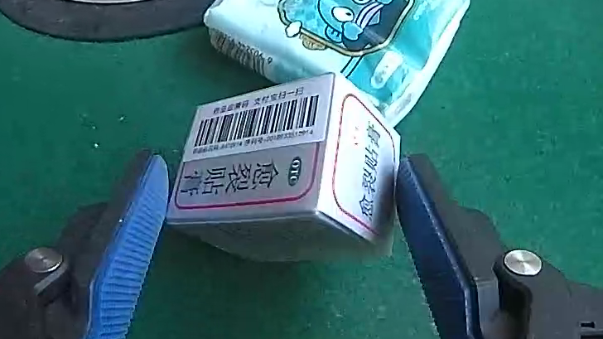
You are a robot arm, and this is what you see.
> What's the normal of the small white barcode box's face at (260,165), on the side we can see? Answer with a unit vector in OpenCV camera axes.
[-0.51, -0.44, -0.74]
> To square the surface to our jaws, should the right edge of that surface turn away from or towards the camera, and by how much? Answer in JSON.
{"turn": "away", "degrees": 33}
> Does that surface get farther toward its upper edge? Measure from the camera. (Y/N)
Y
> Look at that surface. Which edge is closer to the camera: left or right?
the right edge
